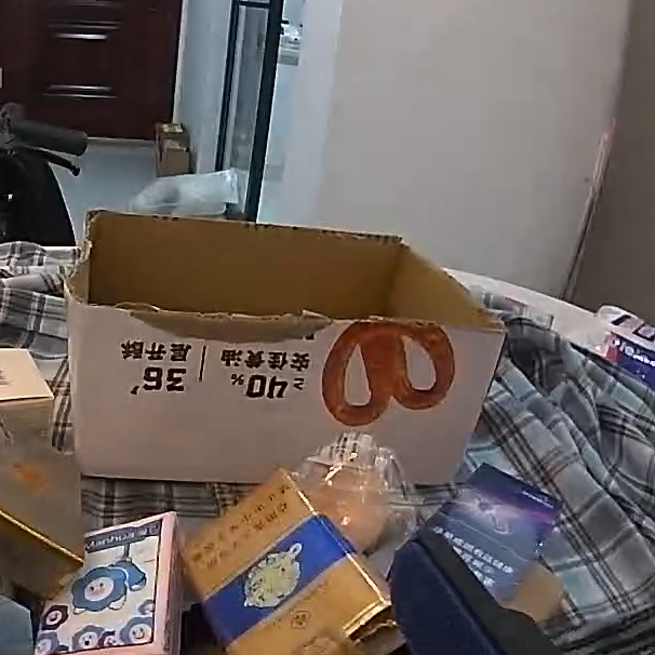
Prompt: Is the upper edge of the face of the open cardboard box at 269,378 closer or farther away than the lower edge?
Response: closer

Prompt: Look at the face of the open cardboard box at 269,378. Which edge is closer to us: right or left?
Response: left

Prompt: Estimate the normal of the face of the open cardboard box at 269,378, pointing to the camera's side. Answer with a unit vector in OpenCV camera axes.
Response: [0.27, 0.40, -0.88]

